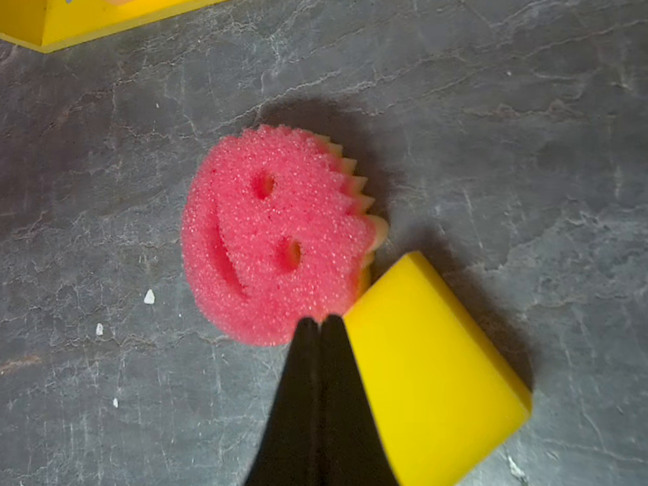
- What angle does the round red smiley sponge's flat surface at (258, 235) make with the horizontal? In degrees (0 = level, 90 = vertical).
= 0 deg
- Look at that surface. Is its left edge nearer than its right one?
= no
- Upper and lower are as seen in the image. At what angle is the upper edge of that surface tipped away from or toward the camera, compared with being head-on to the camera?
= 1 deg toward
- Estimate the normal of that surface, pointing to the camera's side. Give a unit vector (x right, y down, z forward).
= [-0.42, 0.04, -0.91]
